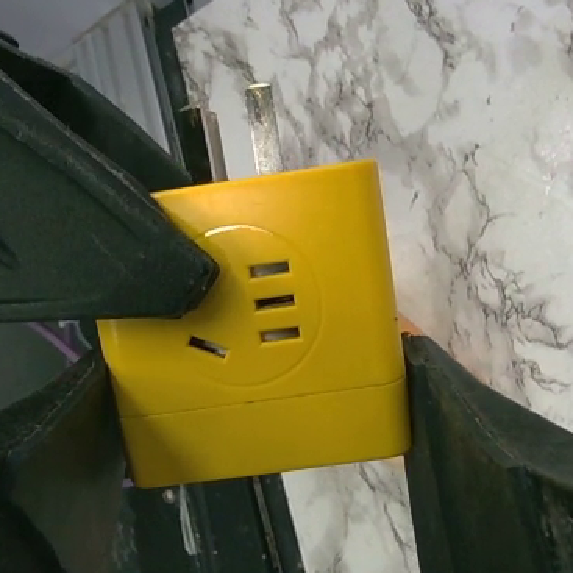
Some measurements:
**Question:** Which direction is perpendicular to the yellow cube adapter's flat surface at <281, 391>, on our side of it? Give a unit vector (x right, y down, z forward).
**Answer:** [-0.02, 0.20, -0.98]

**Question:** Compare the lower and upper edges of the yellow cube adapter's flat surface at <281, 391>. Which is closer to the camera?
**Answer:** upper

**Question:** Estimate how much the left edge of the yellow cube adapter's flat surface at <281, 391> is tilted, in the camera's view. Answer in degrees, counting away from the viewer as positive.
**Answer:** 2

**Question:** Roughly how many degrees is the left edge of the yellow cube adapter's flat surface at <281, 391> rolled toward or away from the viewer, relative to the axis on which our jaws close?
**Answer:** toward by 1°

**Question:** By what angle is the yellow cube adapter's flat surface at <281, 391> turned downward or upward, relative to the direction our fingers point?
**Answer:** up by 40°

